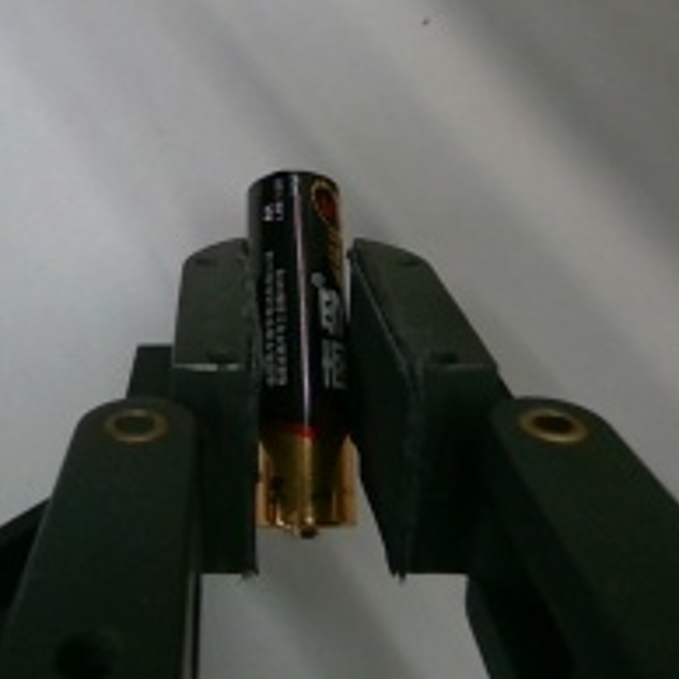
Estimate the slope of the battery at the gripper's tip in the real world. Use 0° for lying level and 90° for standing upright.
0°
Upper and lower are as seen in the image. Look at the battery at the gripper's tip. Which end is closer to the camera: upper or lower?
lower
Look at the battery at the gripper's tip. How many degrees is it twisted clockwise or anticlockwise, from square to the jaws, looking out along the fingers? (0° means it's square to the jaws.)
anticlockwise by 2°
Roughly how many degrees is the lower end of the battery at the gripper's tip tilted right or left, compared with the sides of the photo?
right by 4°
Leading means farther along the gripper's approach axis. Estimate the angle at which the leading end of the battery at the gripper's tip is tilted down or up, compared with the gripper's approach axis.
up by 50°
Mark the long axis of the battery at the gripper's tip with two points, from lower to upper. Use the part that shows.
(311, 537) and (289, 172)
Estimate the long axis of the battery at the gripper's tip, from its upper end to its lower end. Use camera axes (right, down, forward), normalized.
x=0.07, y=0.95, z=-0.29
